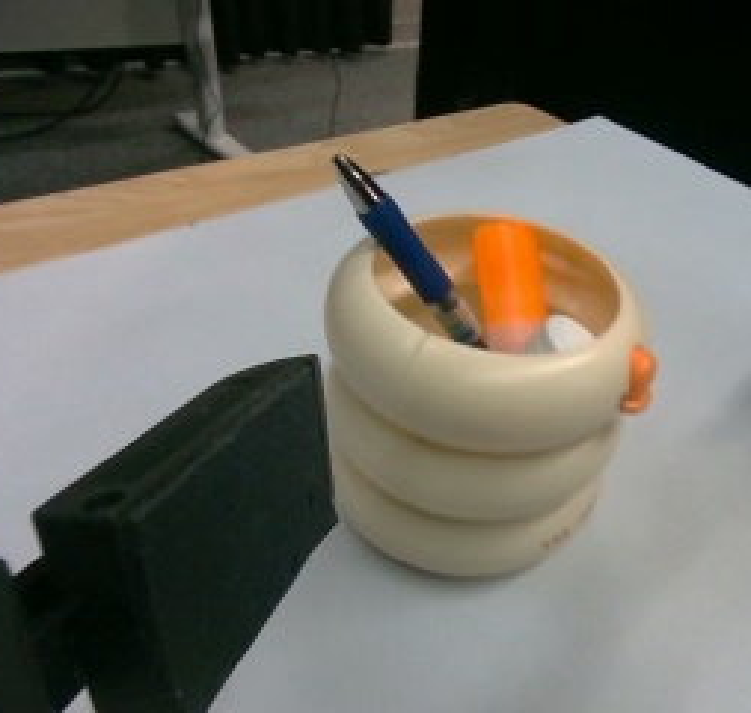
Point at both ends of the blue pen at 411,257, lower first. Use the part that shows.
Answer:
479,350 and 336,156
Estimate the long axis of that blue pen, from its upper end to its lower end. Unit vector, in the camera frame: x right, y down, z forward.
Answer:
(0.57, 0.65, 0.50)
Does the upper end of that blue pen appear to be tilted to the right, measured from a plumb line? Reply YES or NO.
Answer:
NO
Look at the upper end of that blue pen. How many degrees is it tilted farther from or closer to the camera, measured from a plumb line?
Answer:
0°
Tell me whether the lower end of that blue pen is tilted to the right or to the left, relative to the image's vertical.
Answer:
to the right
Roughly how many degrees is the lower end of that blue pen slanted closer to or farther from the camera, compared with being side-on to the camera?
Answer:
farther from the camera by 26°
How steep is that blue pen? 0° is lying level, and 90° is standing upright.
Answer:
54°
